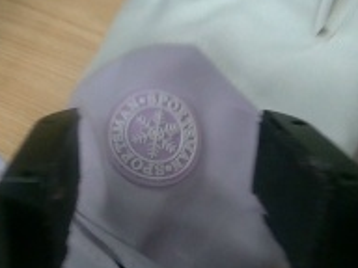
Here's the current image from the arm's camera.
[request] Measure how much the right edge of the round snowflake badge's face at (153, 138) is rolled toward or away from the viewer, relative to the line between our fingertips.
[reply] toward by 7 degrees
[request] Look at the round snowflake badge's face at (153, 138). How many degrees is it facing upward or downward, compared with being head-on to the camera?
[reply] up by 11 degrees
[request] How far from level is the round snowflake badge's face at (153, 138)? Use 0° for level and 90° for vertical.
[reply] 15 degrees
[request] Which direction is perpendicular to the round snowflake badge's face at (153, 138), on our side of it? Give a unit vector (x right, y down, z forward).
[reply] x=0.01, y=-0.20, z=-0.98
